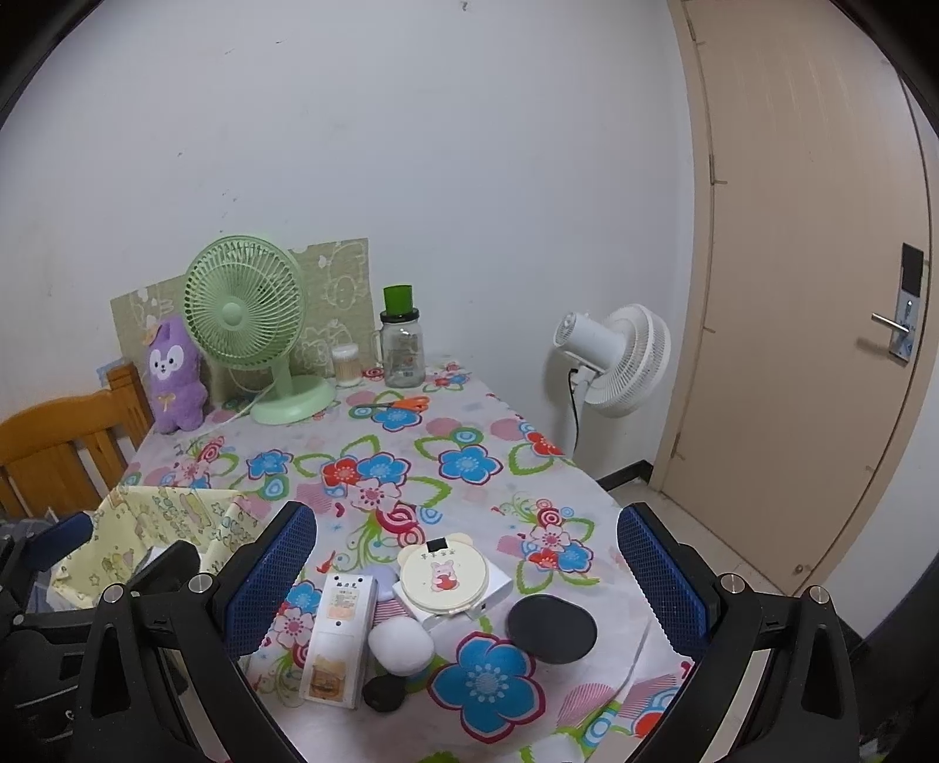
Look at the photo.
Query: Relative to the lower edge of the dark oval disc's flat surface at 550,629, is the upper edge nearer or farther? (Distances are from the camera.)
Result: Farther
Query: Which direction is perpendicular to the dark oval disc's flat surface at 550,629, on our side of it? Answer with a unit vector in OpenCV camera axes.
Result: [-0.02, -0.88, -0.47]
